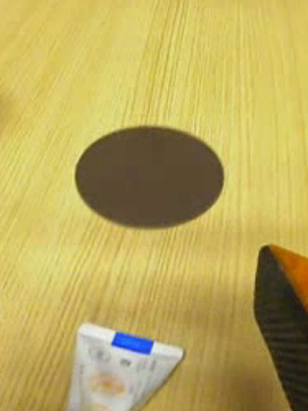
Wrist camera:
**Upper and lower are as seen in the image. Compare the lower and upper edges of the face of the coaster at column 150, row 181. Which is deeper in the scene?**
upper

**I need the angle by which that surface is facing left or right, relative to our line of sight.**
right by 2 degrees

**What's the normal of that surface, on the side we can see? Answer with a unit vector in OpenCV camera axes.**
(0.03, -0.59, -0.81)

